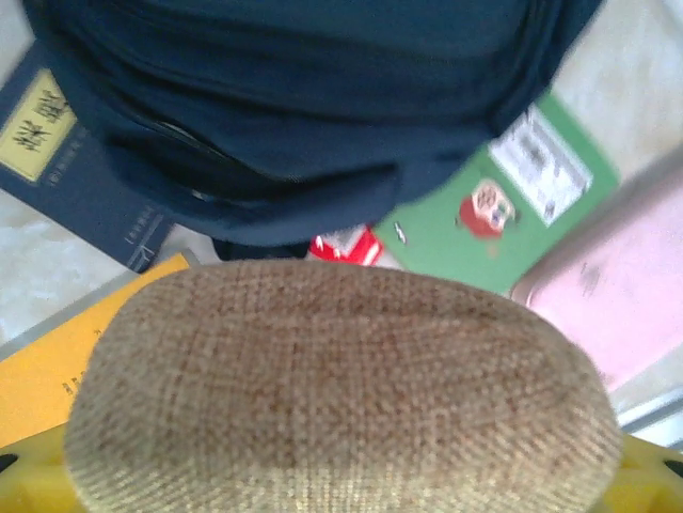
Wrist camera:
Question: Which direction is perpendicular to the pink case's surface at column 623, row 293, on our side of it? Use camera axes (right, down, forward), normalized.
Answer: [0.03, 0.04, -1.00]

